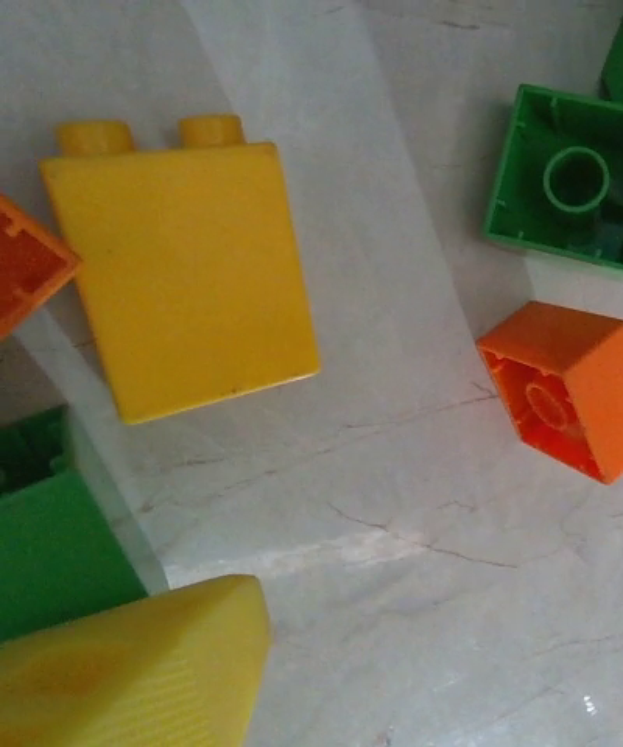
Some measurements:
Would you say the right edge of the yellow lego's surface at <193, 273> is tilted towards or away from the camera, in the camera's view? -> away
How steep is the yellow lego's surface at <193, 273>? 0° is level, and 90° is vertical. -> 1°
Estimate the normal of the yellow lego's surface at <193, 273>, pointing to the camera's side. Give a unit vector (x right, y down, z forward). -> (0.32, 0.24, -0.92)
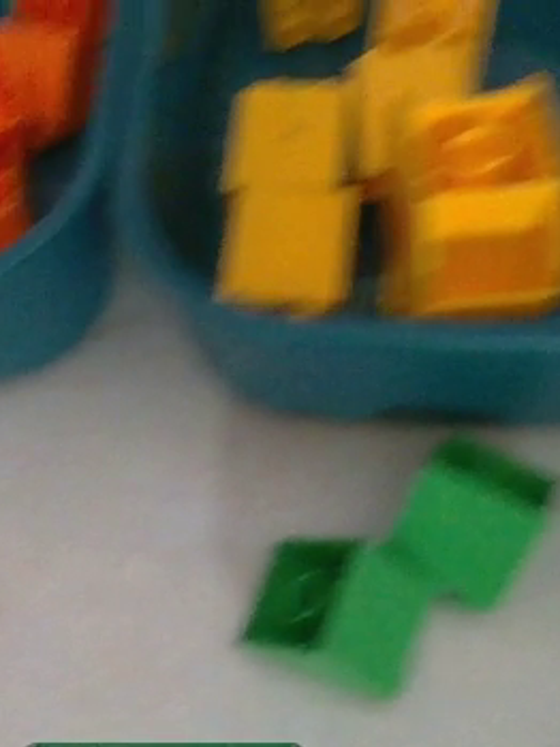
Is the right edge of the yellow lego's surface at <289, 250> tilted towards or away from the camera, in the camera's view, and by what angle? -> towards by 1°
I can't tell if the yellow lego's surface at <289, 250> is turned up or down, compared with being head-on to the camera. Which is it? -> up
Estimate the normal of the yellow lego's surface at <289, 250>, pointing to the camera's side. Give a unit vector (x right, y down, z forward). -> (-0.02, -0.49, -0.87)
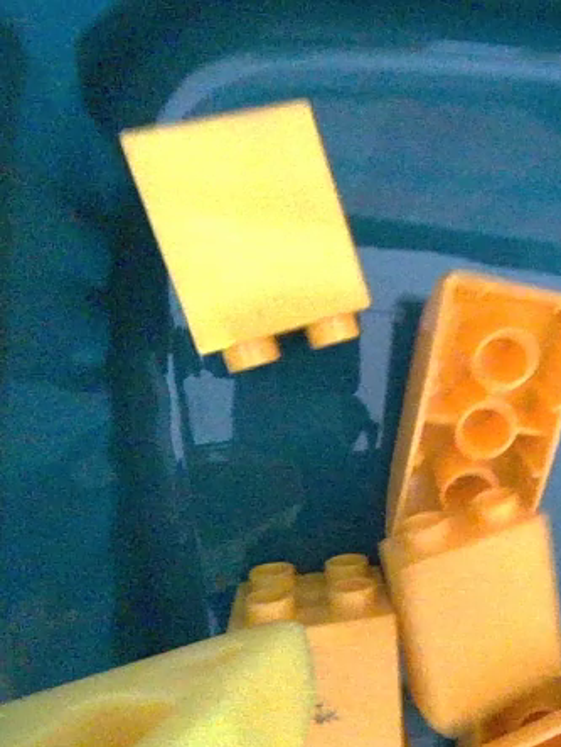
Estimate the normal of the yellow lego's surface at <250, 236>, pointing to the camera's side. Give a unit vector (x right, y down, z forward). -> (0.01, 0.02, -1.00)
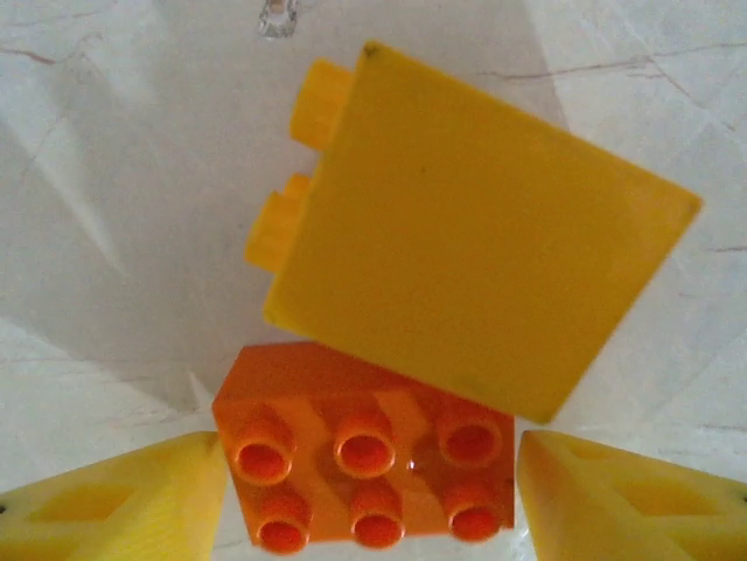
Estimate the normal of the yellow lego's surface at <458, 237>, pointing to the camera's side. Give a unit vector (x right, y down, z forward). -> (0.00, 0.35, -0.94)
